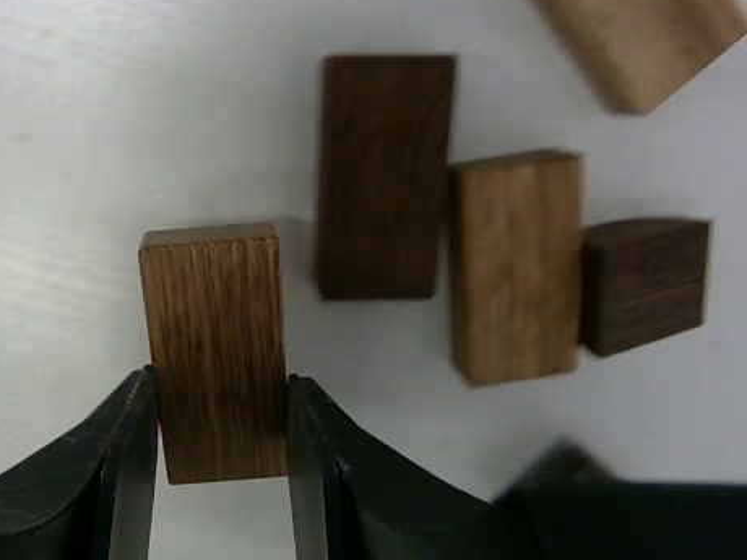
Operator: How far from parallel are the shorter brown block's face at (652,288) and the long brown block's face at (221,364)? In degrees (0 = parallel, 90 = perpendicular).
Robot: 17°
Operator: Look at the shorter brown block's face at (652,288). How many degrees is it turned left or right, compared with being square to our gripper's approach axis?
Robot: right by 16°
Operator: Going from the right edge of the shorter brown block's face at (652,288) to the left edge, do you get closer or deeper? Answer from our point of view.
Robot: closer
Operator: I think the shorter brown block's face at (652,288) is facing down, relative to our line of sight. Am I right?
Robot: yep
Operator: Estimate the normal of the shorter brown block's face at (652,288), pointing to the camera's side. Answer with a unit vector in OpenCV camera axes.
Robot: [0.43, 0.24, -0.87]
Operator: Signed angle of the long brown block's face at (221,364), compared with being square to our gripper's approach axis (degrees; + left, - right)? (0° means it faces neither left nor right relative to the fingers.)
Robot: 4
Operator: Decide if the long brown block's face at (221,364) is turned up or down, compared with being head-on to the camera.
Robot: down
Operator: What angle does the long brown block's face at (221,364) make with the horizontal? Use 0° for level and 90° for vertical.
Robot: 6°
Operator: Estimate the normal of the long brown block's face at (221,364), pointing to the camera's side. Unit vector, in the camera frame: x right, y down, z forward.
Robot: [0.15, 0.28, -0.95]
